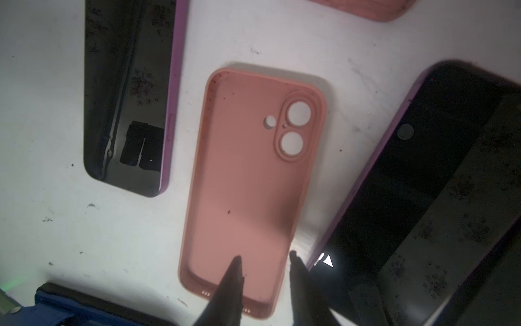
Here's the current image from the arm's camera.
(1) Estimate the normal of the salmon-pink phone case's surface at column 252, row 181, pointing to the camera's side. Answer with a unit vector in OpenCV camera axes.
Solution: (-0.22, 0.15, -0.96)
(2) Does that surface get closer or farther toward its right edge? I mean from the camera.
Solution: closer
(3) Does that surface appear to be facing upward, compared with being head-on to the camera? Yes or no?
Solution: no
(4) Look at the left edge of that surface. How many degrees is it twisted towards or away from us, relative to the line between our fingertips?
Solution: away by 12°
